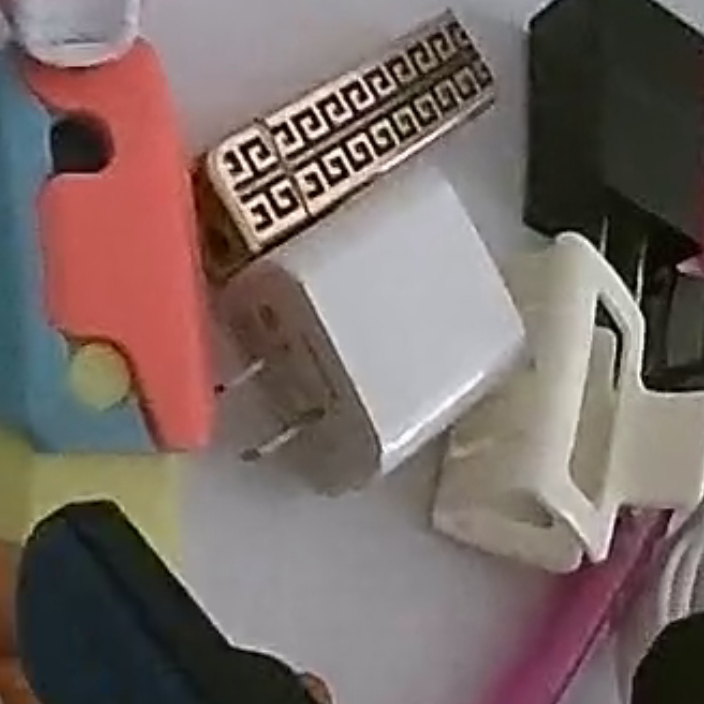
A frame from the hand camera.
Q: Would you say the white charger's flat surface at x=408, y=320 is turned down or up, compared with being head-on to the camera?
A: Up
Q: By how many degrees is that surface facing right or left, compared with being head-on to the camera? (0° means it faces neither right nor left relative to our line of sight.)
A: Right by 38°
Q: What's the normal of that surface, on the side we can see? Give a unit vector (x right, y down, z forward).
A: [0.56, -0.25, -0.79]
